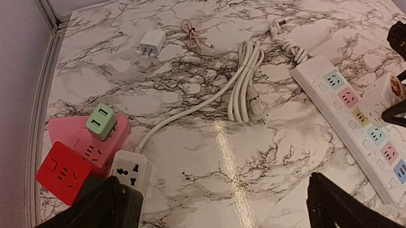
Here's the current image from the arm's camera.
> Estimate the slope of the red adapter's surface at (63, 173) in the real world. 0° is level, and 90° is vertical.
11 degrees
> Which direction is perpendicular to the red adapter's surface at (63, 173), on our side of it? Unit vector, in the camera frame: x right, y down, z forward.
[0.15, -0.36, -0.92]
